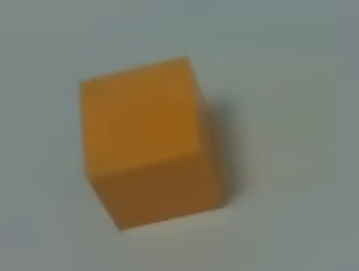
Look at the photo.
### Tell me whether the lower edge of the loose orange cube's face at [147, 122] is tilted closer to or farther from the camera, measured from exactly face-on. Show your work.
Normal (right, down, forward): (-0.23, -0.53, -0.82)
Result: Closer to the camera.

